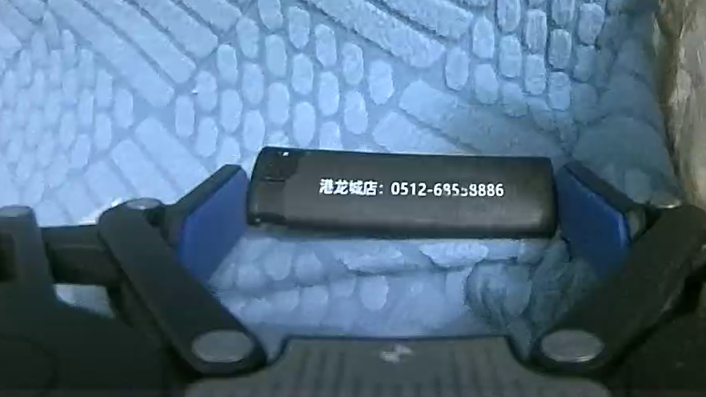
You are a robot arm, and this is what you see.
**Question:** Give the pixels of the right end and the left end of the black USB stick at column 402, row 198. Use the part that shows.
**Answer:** column 557, row 203 and column 248, row 185

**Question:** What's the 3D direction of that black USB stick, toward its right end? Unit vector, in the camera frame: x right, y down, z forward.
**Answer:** (0.99, 0.07, -0.09)

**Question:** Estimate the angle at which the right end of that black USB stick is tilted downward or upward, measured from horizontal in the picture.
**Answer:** 3° down

